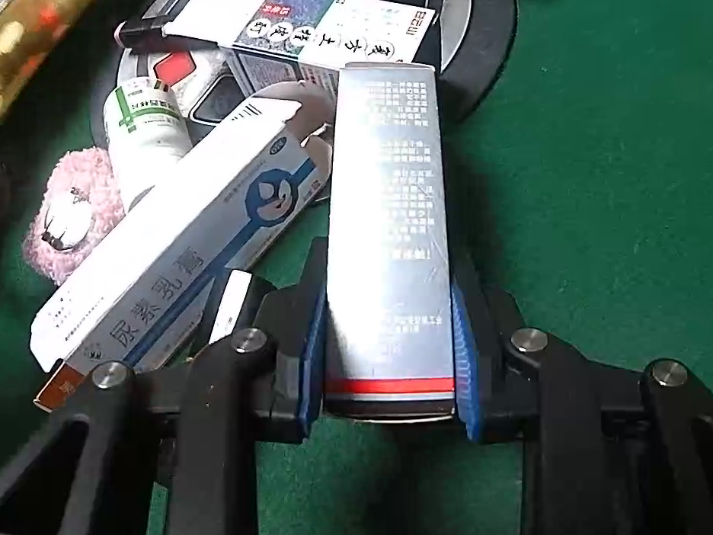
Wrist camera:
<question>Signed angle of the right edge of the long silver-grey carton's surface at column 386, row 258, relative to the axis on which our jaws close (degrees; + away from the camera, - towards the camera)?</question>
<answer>0</answer>
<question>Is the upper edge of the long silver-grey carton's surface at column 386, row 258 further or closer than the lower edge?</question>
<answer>Further.</answer>
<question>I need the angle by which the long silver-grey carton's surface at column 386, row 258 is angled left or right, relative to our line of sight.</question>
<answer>0 degrees.</answer>
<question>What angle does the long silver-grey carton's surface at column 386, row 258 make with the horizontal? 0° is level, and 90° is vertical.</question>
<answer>8 degrees.</answer>
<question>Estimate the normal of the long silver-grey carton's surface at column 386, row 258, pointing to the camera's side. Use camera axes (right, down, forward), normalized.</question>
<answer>[-0.06, -0.34, -0.94]</answer>
